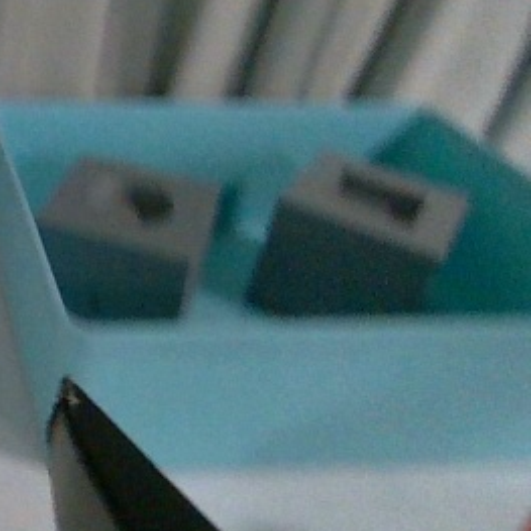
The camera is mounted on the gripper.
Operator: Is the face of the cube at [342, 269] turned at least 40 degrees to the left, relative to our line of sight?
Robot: nope
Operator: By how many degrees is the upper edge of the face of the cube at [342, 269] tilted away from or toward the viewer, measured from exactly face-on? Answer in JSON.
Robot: {"direction": "toward", "degrees": 26}
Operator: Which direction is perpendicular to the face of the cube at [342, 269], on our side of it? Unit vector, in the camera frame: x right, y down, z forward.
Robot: x=-0.31, y=0.42, z=-0.85
